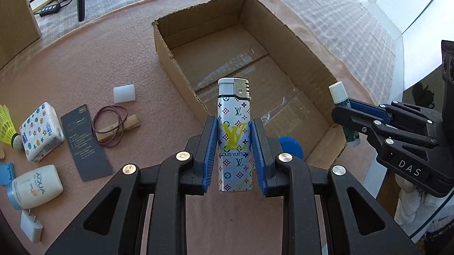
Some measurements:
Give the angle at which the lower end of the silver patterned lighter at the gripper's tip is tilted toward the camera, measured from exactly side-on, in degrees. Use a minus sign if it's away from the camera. 0
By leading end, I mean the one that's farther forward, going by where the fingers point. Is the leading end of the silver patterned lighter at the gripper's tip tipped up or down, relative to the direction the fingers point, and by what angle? 55 degrees up.
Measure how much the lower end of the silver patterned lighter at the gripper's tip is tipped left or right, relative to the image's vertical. 1 degree right.
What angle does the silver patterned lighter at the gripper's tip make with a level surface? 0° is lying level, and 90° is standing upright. 13 degrees.
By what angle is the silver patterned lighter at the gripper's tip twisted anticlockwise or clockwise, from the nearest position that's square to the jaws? 1 degree anticlockwise.
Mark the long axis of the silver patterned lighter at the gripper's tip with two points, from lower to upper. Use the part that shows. (235, 191) and (233, 77)
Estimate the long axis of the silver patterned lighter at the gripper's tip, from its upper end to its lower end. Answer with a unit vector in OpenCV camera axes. (0.01, 1.00, -0.05)
